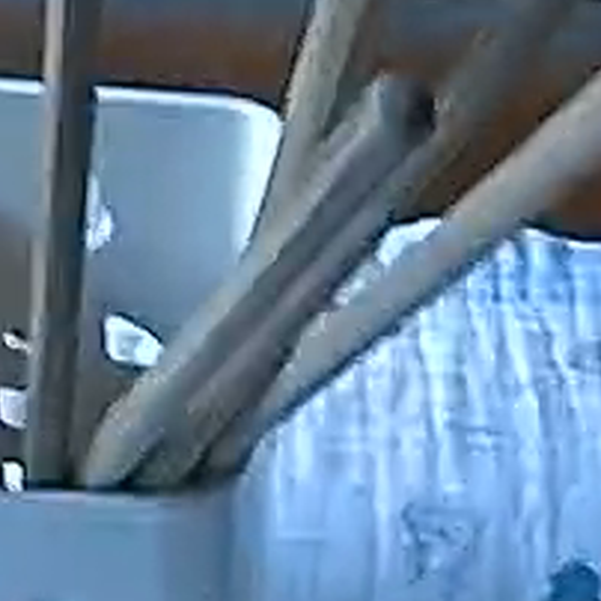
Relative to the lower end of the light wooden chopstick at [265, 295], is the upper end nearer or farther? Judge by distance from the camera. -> nearer
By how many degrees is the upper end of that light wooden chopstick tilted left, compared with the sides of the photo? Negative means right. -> -38
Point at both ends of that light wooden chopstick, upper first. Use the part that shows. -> [421, 94] and [106, 494]
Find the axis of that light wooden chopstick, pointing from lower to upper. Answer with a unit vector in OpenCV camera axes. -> x=0.43, y=-0.52, z=-0.73
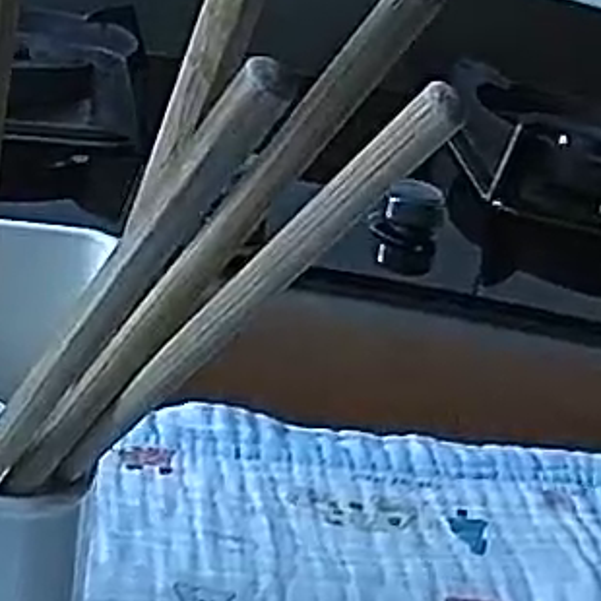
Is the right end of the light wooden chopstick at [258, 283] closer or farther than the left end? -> closer
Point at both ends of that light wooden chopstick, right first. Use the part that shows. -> [459, 93] and [54, 475]
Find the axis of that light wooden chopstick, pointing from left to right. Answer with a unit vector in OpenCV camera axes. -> x=0.59, y=-0.52, z=-0.61
